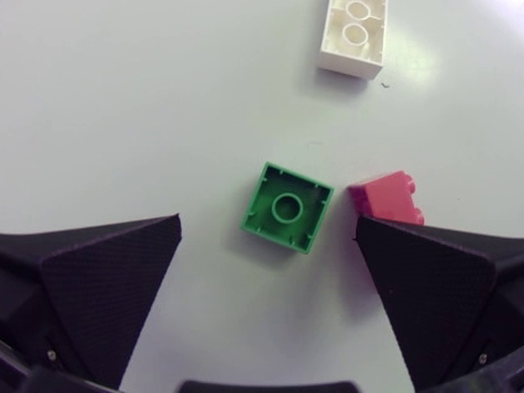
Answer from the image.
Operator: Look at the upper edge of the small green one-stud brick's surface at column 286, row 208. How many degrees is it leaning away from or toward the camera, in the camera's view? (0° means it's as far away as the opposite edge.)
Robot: Toward by 6 deg
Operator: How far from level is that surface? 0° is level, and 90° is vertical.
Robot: 2 deg
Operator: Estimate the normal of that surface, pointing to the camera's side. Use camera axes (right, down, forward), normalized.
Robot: x=-0.12, y=0.06, z=-0.99
